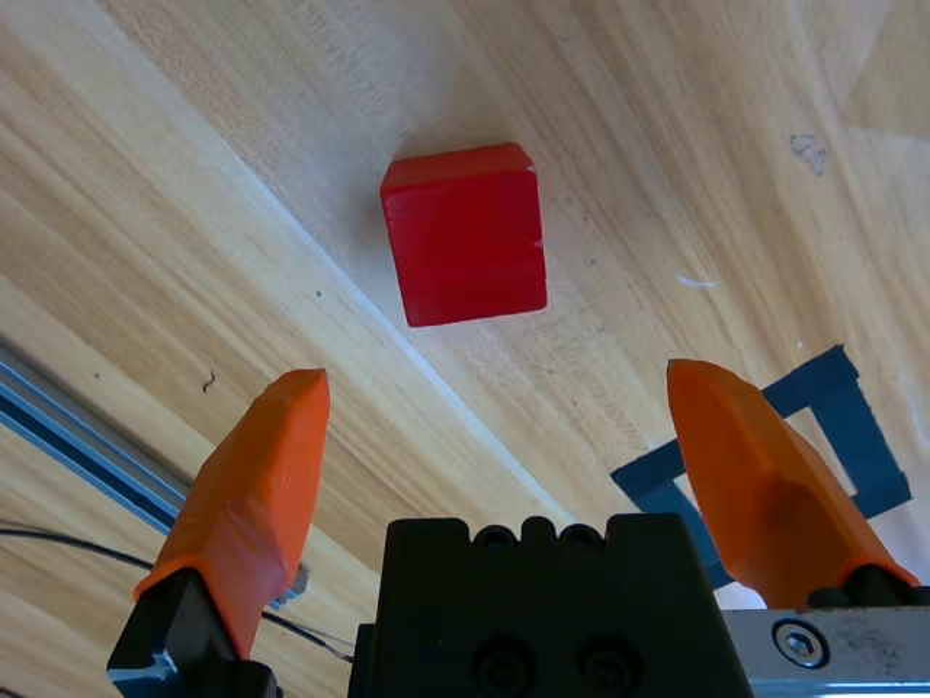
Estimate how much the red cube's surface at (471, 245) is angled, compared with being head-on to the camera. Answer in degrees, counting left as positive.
-2
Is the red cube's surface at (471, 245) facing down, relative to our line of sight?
Yep
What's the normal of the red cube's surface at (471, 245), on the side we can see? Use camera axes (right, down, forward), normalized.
(0.02, 0.48, -0.88)
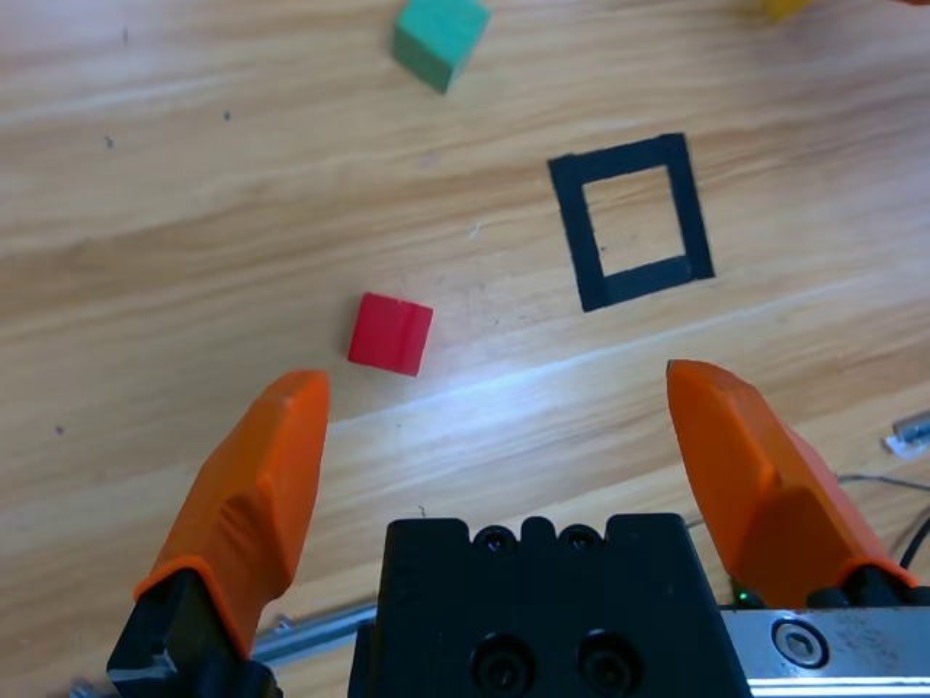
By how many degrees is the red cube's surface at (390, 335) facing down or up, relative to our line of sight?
Down by 1 deg
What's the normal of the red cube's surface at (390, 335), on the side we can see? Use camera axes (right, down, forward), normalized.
(0.15, 0.04, -0.99)
